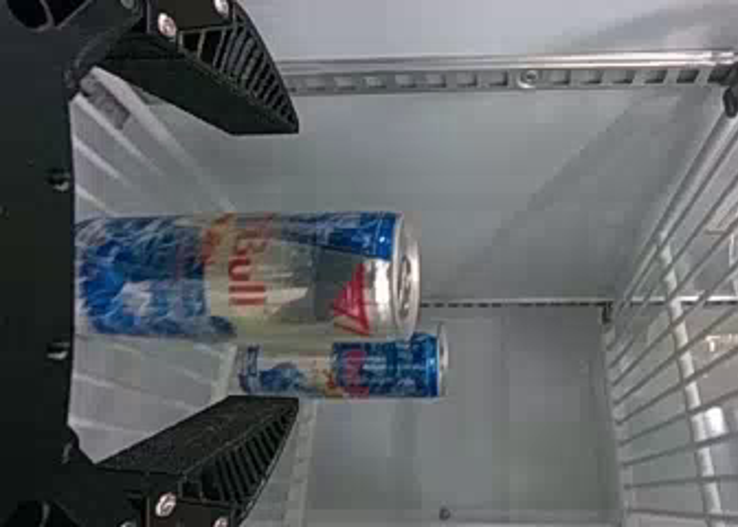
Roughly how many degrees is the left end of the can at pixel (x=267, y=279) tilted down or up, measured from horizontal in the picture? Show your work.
Ends: left (x=73, y=281); right (x=418, y=278)
Result: 1 deg down
